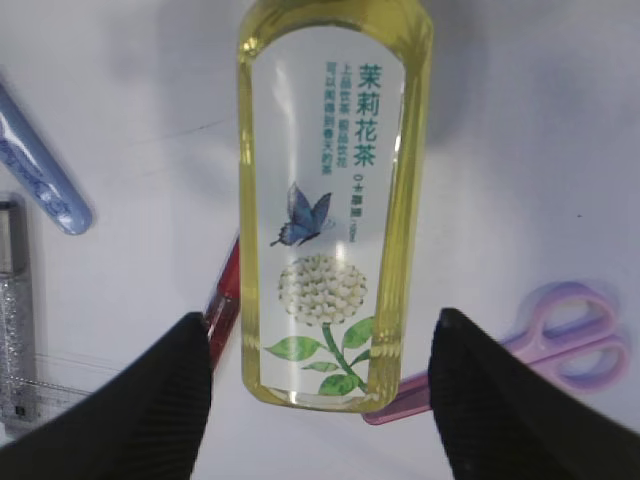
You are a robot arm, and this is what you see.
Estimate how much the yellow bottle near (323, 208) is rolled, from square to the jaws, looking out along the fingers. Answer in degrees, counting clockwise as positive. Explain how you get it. Ends: upper (320, 0); lower (325, 412)
Axis, lower to upper (right, down, forward): x=-0.01, y=-0.93, z=-0.36
Fingers: x=-0.02, y=-0.45, z=0.89
Result: -1
